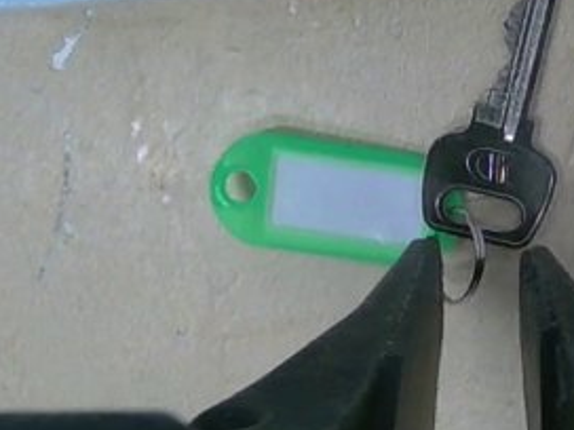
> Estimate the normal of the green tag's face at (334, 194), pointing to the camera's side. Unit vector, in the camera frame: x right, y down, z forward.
[-0.30, 0.16, -0.94]
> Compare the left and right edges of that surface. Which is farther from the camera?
Left.
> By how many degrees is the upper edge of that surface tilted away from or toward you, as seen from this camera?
Toward by 8°.
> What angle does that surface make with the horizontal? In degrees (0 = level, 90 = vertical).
6°.
